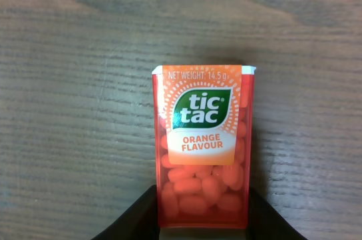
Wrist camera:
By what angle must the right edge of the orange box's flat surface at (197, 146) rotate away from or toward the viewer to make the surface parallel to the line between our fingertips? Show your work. Normal (right, down, forward): (-0.13, 0.13, -0.98)
Line between the fingertips: (0.99, 0.01, -0.14)
Result: Turn it toward the viewer by 1°.
